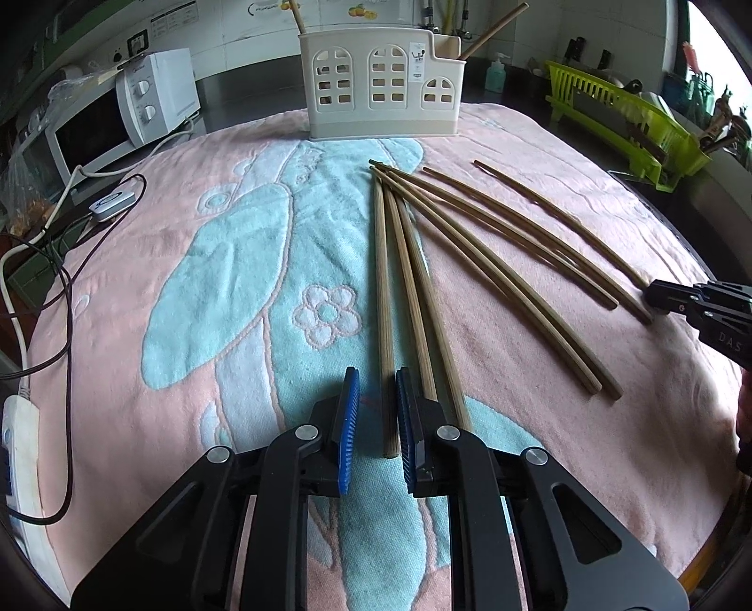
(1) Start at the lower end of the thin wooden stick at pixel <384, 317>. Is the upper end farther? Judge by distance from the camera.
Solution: yep
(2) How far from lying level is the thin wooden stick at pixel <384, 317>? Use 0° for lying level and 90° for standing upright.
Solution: 1°
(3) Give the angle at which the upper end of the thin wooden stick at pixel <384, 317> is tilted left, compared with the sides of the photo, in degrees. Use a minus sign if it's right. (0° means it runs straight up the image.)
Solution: 2
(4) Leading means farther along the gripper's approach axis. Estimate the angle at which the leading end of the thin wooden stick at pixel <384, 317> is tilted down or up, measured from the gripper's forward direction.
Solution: 38° up
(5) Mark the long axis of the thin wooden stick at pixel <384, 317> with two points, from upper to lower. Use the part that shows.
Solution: <378, 177> and <390, 458>
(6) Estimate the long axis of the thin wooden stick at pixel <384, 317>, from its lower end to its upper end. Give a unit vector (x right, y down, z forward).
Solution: x=-0.02, y=-0.81, z=0.59
